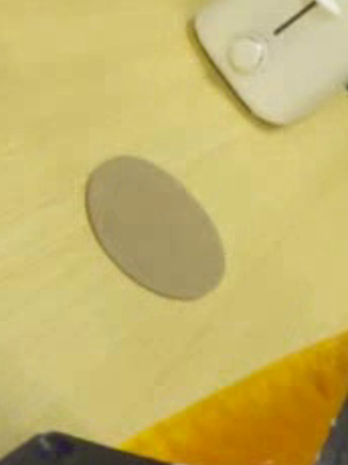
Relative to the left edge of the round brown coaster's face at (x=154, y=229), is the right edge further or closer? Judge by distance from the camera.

Further.

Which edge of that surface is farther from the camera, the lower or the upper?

The upper edge.

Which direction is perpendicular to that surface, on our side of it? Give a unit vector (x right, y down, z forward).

x=0.62, y=-0.46, z=-0.64

